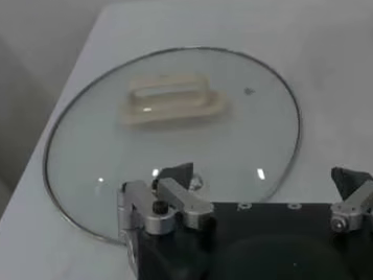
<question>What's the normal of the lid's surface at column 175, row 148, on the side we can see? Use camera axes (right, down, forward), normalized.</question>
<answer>(-0.15, -0.63, -0.76)</answer>
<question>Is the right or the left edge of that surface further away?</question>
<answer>left</answer>
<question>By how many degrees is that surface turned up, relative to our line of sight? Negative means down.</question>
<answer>38</answer>
